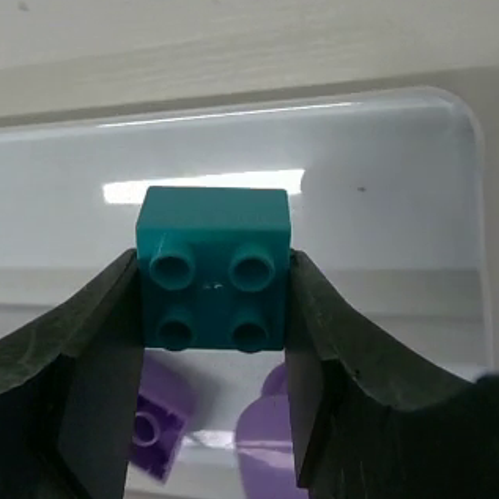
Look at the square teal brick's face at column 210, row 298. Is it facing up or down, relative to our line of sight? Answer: down
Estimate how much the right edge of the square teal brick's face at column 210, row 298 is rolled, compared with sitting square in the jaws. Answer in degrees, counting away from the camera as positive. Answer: -2
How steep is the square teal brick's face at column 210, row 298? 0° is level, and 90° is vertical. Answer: 22°
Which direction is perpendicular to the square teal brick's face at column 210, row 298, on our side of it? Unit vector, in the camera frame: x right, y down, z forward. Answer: (-0.03, 0.47, -0.88)
